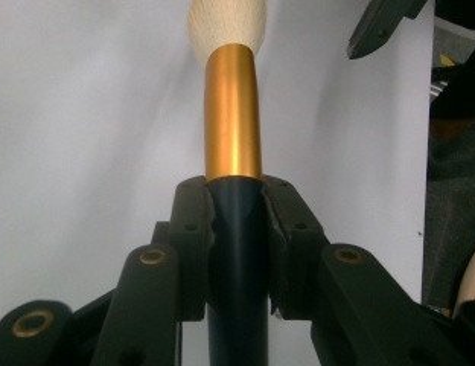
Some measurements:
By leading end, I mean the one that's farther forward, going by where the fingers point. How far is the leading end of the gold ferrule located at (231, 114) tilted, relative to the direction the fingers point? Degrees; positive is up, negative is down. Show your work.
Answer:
Ends: upper (229, 44); lower (234, 180)
Axis, lower to upper (right, down, forward): [-0.04, -0.97, 0.26]
Fingers: [-0.10, -0.30, 0.95]
Result: 57
